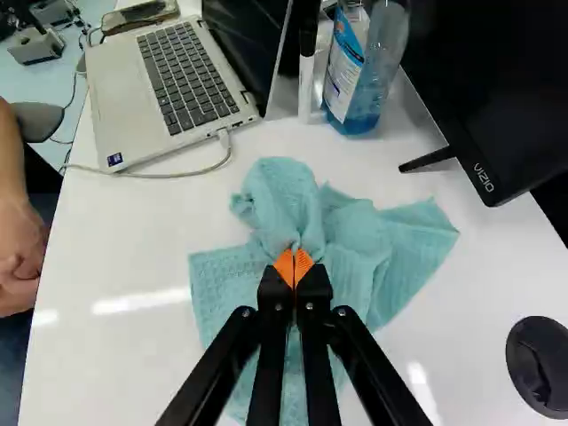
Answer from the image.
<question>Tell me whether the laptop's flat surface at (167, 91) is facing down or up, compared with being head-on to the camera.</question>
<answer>Up.</answer>
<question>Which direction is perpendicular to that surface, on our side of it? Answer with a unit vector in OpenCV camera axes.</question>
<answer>(-0.04, -0.41, -0.91)</answer>
